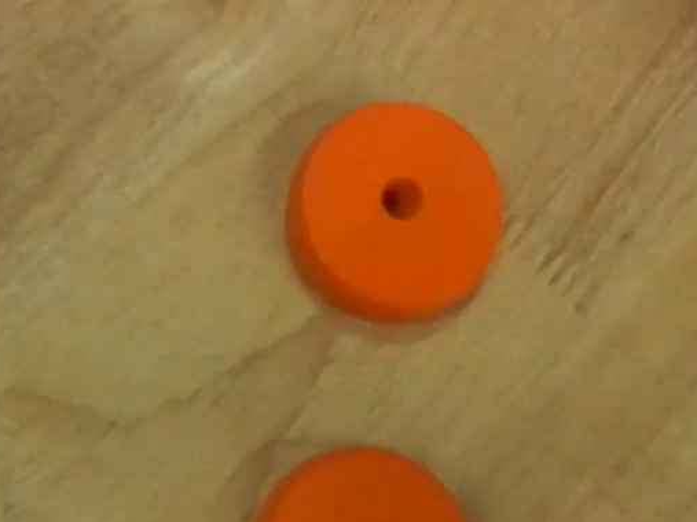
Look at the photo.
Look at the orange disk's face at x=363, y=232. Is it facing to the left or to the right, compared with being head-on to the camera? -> Right.
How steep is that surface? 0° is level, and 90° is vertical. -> 0°.
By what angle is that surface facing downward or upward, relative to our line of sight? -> Up by 18°.
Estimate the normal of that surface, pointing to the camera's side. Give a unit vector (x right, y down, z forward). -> [0.28, -0.28, -0.92]
